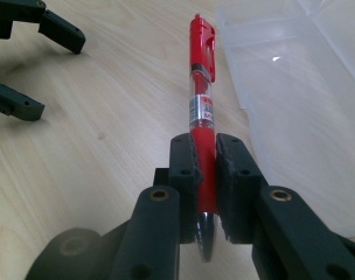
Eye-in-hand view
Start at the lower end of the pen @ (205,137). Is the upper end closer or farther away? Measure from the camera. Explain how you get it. Ends: upper (199,14); lower (210,260)
Axis, lower to upper (right, down, forward): x=0.00, y=-0.90, z=0.43
Result: Farther away
